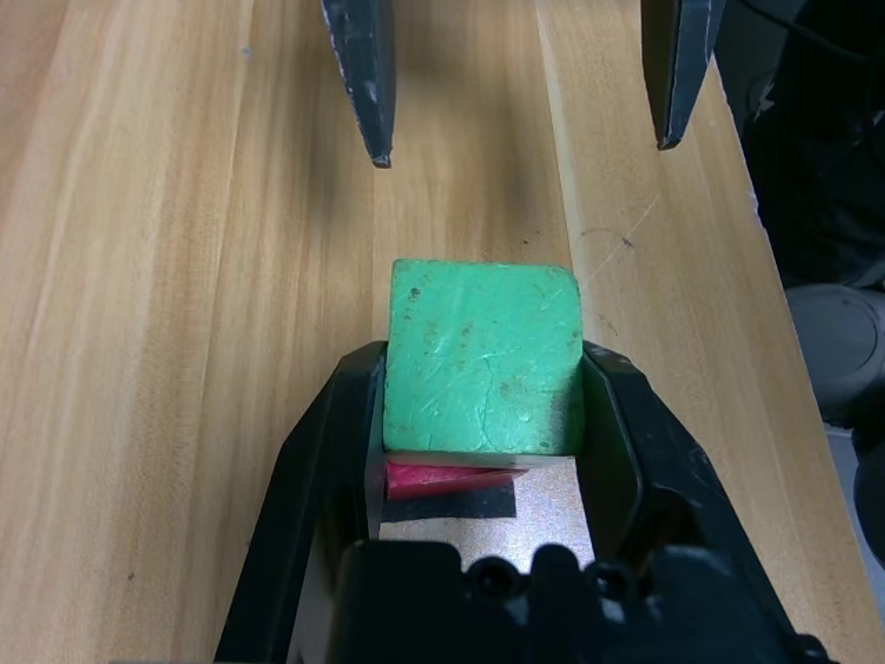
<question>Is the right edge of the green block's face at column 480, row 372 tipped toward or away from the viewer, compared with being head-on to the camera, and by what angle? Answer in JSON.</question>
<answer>{"direction": "away", "degrees": 5}</answer>
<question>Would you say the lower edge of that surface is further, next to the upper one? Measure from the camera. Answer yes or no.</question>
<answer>No</answer>
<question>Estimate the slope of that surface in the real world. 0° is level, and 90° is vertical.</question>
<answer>7°</answer>
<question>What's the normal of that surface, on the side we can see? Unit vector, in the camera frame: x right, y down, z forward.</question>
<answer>(0.02, -0.29, -0.96)</answer>
